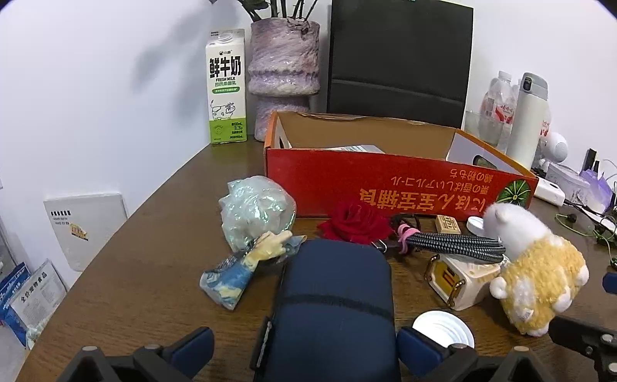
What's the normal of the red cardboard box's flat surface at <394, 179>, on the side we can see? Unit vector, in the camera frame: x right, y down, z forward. x=0.07, y=0.47, z=-0.88
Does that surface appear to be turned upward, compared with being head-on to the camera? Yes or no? no
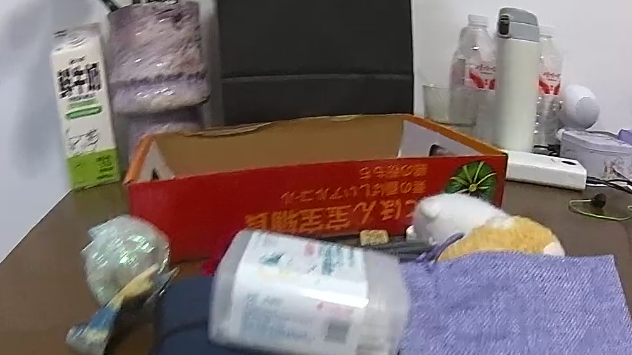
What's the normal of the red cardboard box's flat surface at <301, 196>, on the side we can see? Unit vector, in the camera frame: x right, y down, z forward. x=0.26, y=0.31, z=-0.91
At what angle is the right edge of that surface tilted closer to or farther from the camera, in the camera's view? 14 degrees farther from the camera
